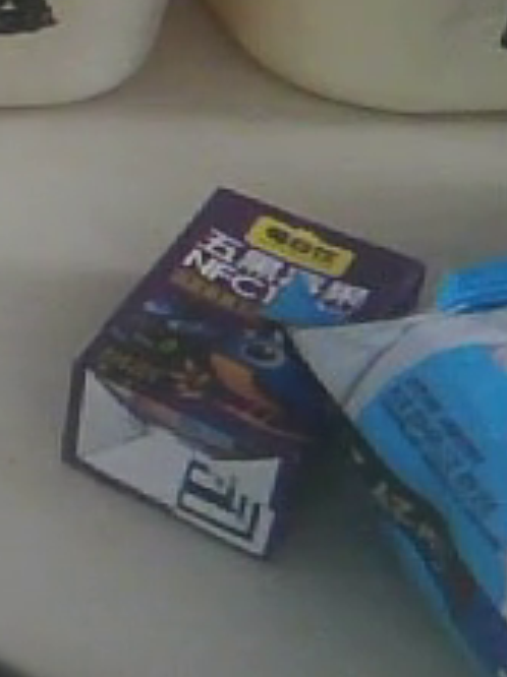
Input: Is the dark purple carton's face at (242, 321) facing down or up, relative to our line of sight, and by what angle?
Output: up by 50 degrees
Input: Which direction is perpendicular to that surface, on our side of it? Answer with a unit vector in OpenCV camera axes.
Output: [0.22, -0.74, -0.63]
